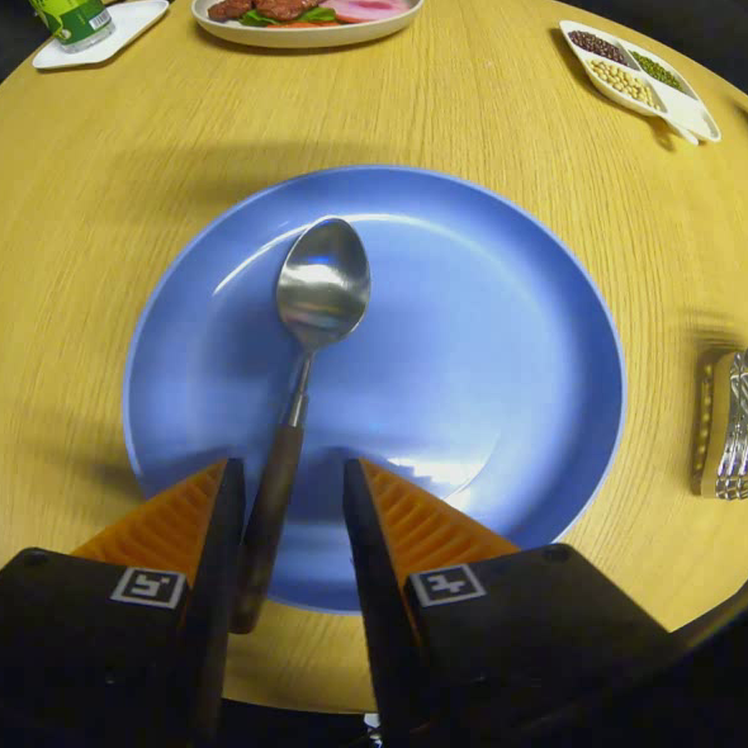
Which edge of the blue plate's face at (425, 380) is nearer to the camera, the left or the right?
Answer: the left edge
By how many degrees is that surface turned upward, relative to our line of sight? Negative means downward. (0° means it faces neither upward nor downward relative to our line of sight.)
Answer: 7
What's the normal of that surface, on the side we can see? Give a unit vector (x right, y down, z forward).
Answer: x=0.09, y=-0.14, z=-0.99
